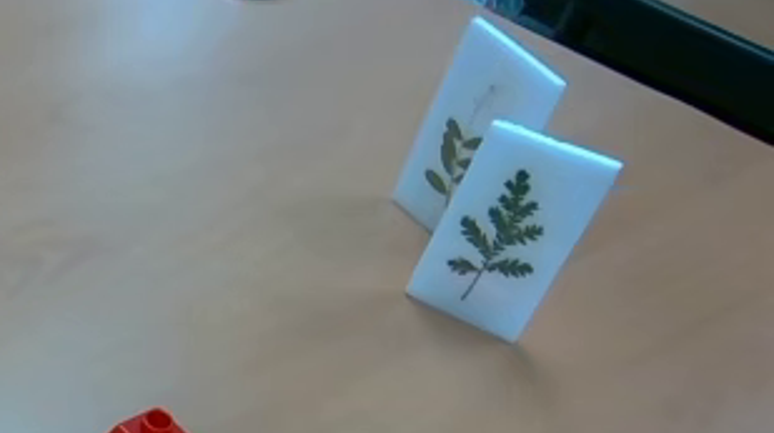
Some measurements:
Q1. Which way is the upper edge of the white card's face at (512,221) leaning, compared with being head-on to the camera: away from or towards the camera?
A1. Towards.

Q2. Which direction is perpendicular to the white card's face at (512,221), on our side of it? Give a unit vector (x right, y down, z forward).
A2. x=-0.32, y=0.39, z=-0.87

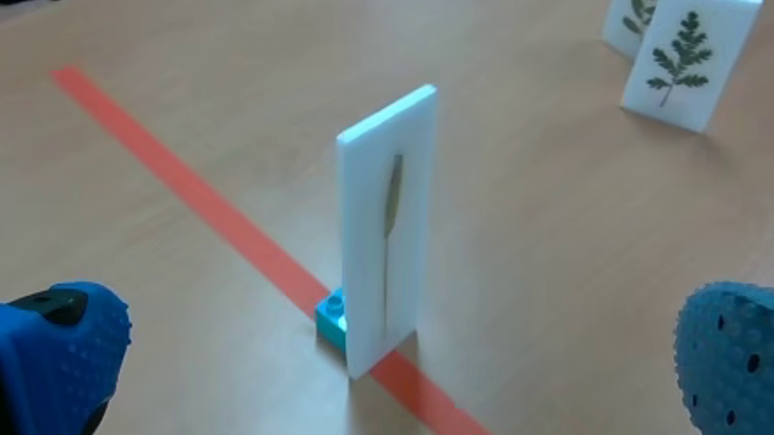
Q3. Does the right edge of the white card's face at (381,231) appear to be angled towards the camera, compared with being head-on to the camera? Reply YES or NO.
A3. NO

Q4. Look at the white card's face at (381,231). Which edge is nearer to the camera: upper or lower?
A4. Upper.

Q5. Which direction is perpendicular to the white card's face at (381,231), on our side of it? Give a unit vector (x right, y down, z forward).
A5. x=0.73, y=0.46, z=-0.50

